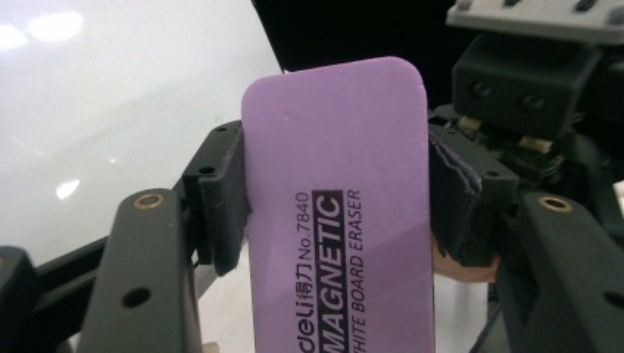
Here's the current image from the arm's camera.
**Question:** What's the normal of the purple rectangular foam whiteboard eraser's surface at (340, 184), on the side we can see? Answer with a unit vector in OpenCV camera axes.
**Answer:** [-0.28, 0.10, -0.95]

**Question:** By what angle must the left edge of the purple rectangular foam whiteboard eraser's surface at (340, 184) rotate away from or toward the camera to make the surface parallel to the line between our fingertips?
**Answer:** Turn it toward the camera by 16 deg.

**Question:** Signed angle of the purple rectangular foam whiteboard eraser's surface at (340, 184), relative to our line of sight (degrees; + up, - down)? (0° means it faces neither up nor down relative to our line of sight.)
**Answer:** -7

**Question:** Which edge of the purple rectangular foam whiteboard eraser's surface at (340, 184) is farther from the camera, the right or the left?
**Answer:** The left edge.

